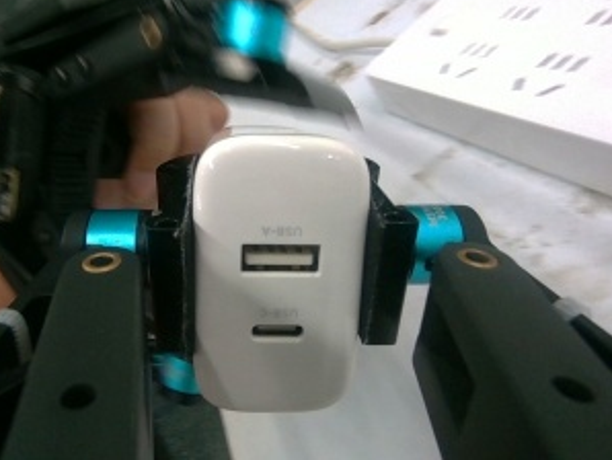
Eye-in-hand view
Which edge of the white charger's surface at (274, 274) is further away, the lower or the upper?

lower

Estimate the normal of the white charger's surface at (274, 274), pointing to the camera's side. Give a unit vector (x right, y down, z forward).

x=0.14, y=0.25, z=-0.96

